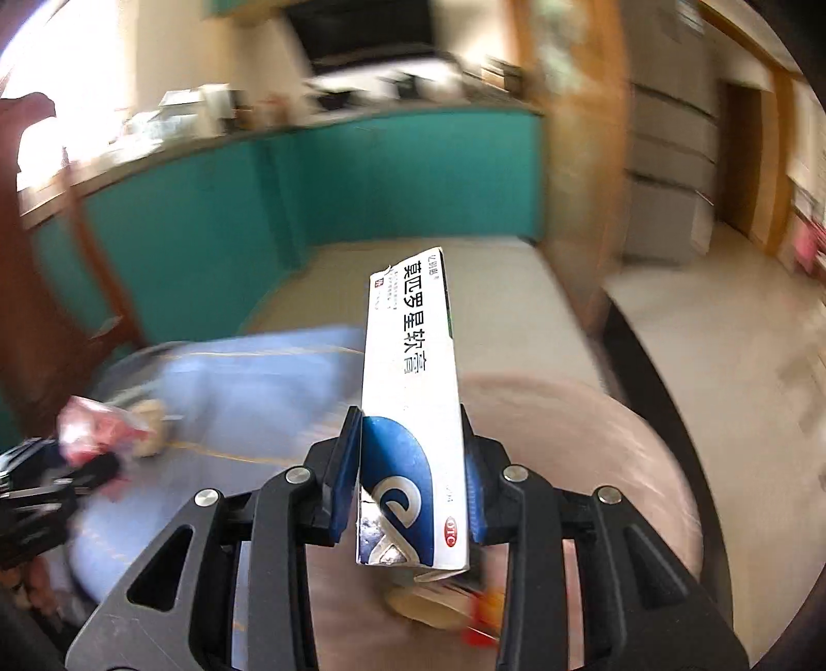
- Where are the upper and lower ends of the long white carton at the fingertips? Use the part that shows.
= (405, 248) and (414, 579)
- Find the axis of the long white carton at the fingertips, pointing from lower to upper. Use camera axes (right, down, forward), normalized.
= (-0.03, -0.81, 0.58)
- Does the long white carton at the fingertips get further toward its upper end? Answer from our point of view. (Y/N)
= Y
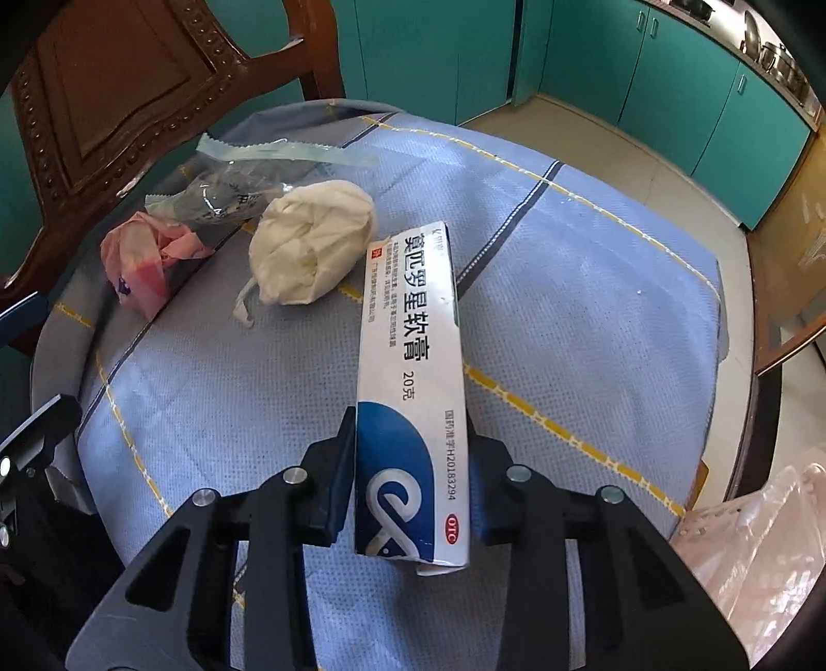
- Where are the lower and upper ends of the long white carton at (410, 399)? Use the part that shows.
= (412, 574) and (407, 222)
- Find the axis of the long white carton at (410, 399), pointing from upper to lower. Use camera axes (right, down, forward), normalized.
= (0.02, 0.89, -0.46)
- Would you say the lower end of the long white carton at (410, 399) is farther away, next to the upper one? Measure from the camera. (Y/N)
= N
